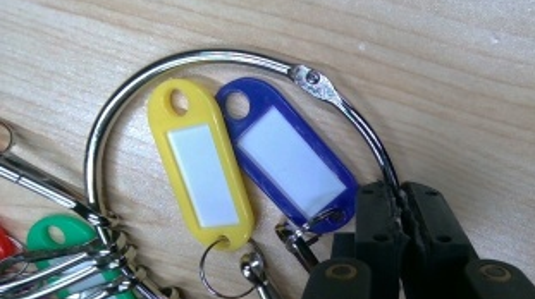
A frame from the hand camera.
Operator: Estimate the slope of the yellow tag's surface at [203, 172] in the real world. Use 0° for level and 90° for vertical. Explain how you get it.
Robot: Normal (right, down, forward): (-0.25, 0.22, -0.94)
Up: (-0.26, 0.21, -0.94)
Result: 1 degree.
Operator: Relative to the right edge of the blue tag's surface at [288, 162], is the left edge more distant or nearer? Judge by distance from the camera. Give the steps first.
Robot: Normal (right, down, forward): (-0.26, 0.23, -0.94)
Result: More distant.
